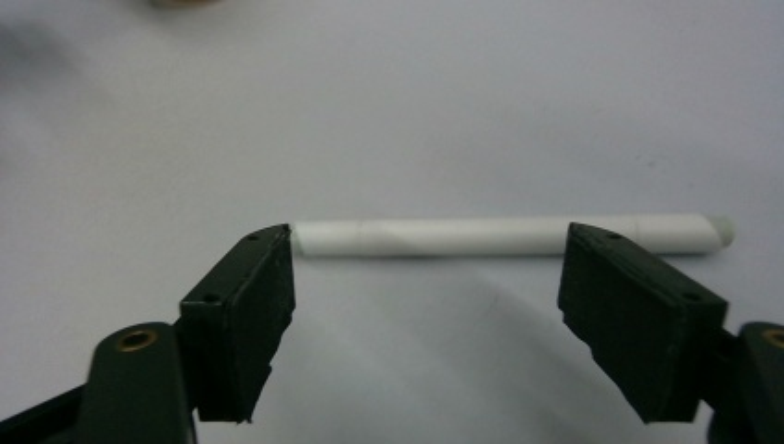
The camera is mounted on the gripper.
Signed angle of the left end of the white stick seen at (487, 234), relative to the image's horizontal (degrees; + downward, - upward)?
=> 2
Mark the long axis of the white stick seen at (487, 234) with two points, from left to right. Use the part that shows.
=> (293, 242) and (732, 224)
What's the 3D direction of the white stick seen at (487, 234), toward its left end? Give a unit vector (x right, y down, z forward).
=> (-0.99, 0.05, 0.16)
